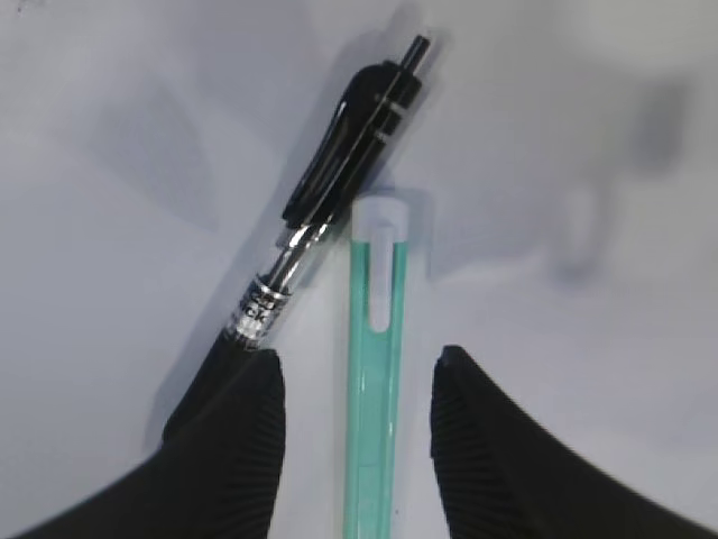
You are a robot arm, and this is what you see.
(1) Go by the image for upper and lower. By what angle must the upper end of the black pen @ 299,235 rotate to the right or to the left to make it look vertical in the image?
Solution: Turn it to the left by 31 degrees.
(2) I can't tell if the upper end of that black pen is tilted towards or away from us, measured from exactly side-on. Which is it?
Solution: Towards us.
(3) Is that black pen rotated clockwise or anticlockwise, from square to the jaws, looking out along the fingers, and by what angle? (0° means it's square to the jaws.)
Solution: Clockwise by 32 degrees.
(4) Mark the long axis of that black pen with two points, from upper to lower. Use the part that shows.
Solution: 418,33 and 174,444
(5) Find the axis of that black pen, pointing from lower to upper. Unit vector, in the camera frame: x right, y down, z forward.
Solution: [0.52, -0.82, -0.24]
